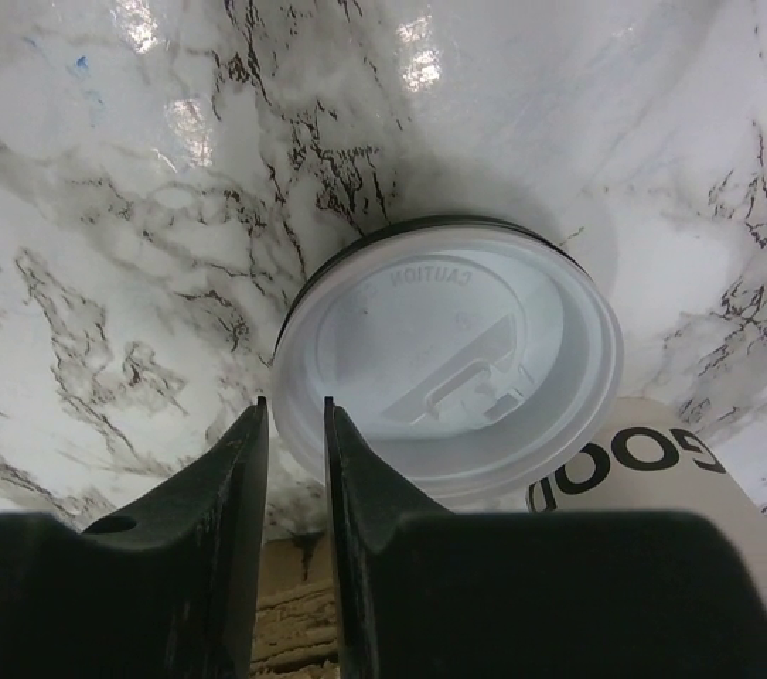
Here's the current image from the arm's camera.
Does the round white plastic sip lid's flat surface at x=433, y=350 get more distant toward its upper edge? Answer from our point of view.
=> No.
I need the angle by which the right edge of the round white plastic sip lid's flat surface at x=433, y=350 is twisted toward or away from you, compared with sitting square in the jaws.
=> Away by 2°.
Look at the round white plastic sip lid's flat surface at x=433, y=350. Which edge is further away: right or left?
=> Right.
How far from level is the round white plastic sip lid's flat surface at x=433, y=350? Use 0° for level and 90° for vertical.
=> 4°.
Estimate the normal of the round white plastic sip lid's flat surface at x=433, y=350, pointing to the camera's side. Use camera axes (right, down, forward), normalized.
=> [0.13, 0.63, -0.77]
